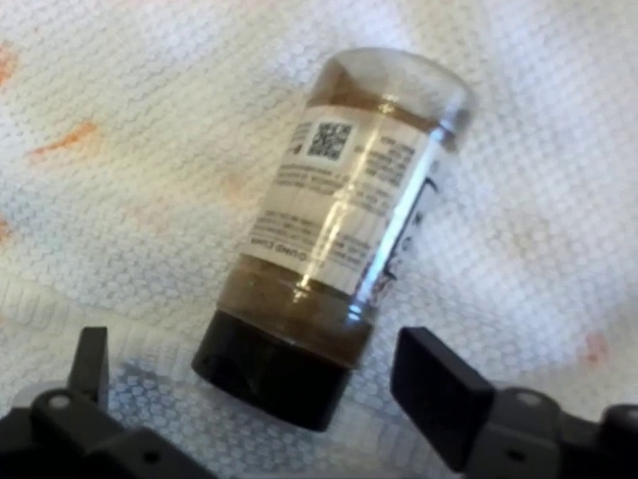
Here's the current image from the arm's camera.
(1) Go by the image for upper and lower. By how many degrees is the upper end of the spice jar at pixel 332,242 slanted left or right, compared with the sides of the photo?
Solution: 25° right
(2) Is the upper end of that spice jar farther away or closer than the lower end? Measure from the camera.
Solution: farther away
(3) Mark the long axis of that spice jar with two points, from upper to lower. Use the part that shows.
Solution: 418,56 and 257,406
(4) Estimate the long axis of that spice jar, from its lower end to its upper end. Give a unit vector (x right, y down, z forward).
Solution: (0.39, -0.90, 0.17)
